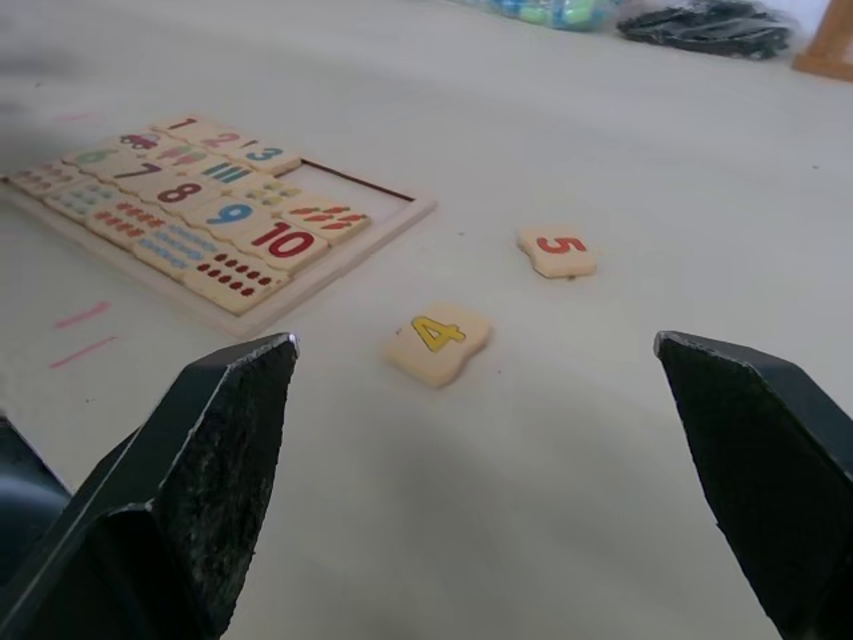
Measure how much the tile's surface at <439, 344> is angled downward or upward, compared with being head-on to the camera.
Up by 46 deg.
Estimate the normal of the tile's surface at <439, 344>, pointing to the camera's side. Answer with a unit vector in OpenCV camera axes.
x=0.02, y=-0.75, z=-0.66
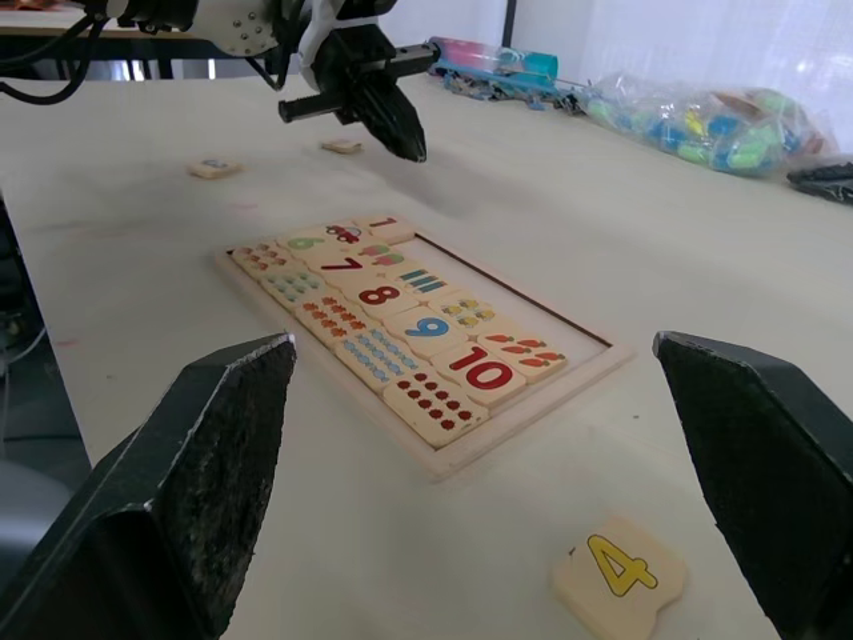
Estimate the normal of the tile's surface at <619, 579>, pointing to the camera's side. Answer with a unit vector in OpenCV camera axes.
x=0.06, y=-0.83, z=-0.55
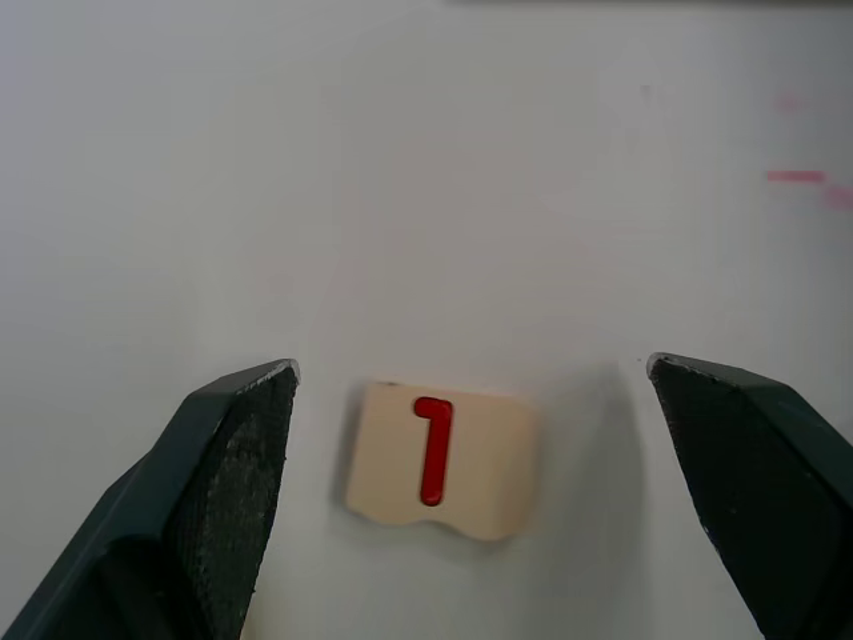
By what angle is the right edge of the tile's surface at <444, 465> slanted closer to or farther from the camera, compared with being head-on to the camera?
0 deg.
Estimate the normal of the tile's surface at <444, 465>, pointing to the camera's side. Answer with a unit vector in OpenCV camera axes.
x=-0.03, y=-0.35, z=-0.94
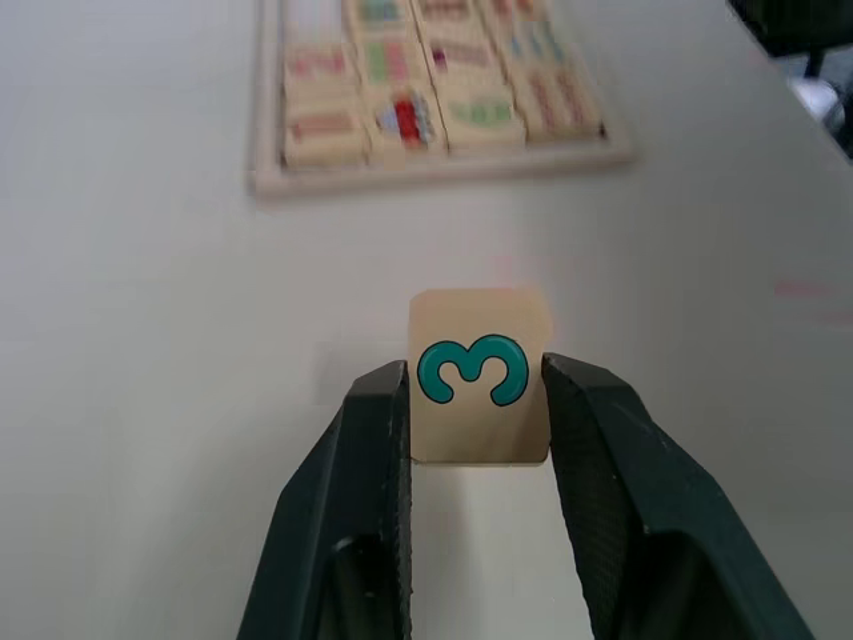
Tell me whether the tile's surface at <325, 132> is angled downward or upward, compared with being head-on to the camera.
Up.
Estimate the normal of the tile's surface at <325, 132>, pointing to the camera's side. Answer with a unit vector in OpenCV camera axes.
x=0.01, y=-0.50, z=-0.87
